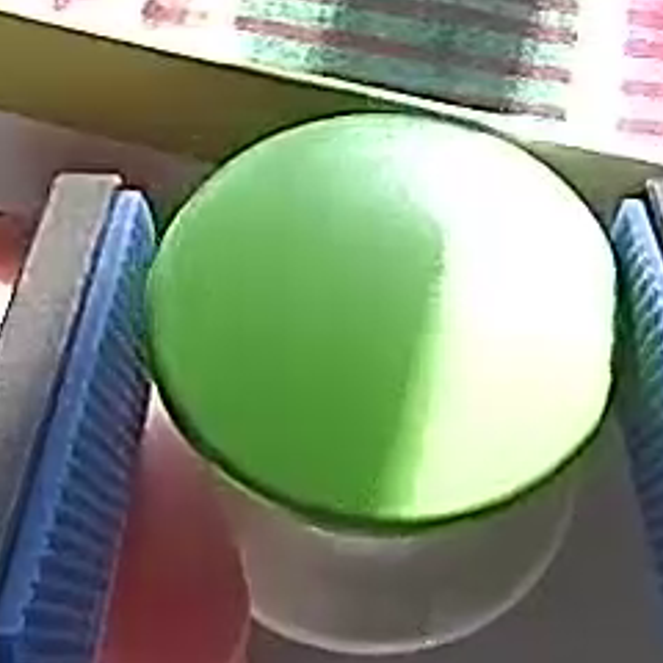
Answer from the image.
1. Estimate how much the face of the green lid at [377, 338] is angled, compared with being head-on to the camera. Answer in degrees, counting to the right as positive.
2
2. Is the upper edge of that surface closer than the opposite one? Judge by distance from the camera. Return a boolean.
False
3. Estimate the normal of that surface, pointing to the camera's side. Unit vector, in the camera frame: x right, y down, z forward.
(0.00, -0.40, -0.92)
